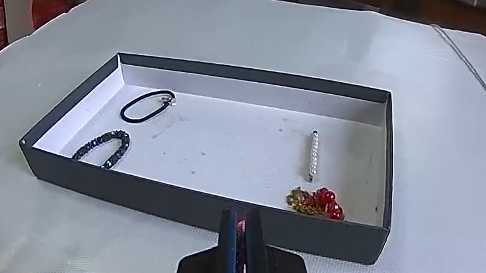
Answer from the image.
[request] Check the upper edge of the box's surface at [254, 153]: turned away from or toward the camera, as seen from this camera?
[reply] away from the camera
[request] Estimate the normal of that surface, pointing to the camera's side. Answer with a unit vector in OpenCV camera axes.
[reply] x=-0.01, y=-0.78, z=-0.63
